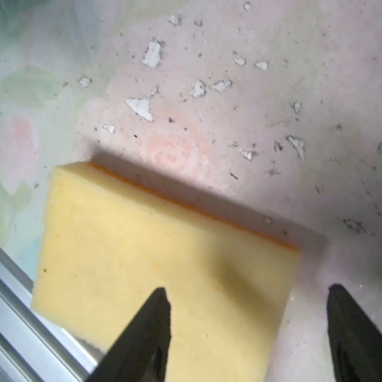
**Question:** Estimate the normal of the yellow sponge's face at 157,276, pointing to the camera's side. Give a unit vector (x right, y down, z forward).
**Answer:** x=-0.40, y=0.24, z=-0.88

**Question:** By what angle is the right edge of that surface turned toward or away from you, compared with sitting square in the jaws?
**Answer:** 14 deg toward me

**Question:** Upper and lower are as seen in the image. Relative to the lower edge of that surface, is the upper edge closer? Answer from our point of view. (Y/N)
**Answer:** Y

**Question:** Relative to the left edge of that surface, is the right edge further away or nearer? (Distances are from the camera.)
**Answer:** nearer

